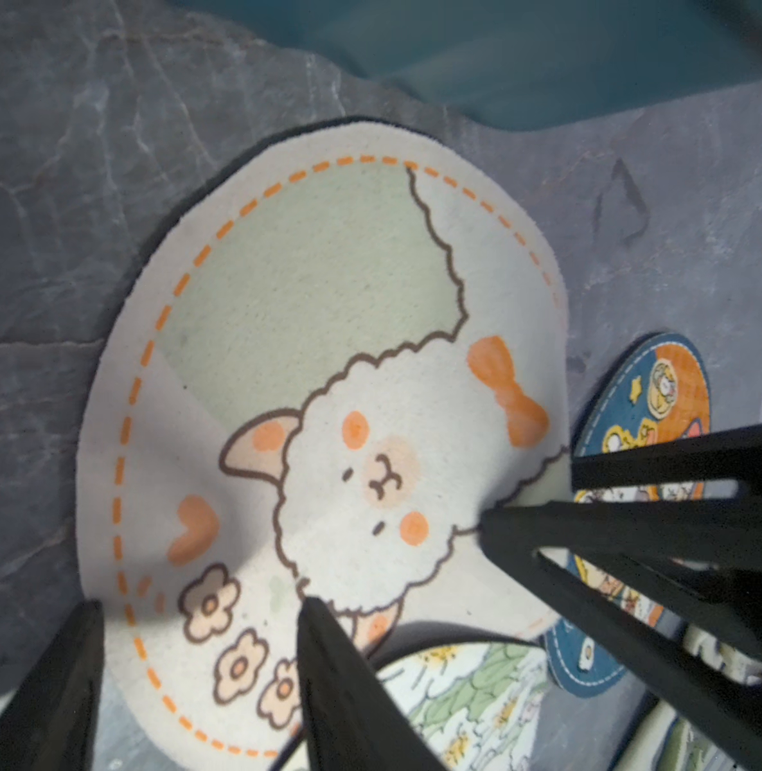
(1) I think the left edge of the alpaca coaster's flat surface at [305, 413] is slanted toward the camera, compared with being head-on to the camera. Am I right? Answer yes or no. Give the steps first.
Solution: Normal (right, down, forward): (0.74, 0.14, -0.66)
Result: Yes
